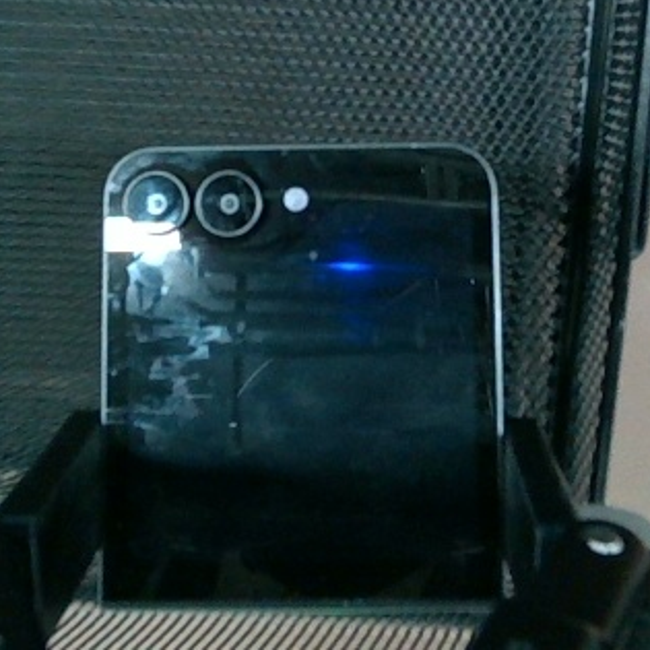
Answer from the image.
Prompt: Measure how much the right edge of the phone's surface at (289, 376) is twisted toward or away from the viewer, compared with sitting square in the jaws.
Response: 0 degrees.

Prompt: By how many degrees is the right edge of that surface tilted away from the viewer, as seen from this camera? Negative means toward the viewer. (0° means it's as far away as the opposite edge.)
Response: -5

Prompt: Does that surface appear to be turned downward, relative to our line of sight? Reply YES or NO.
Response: YES

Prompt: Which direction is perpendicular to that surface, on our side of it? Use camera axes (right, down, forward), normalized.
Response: x=-0.04, y=0.09, z=-1.00

